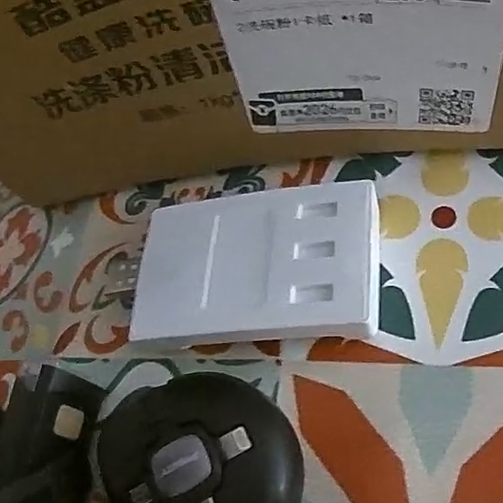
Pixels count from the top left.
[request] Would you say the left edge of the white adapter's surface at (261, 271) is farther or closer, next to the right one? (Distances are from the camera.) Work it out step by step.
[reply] Normal (right, down, forward): [-0.34, -0.47, -0.81]
Result: Farther
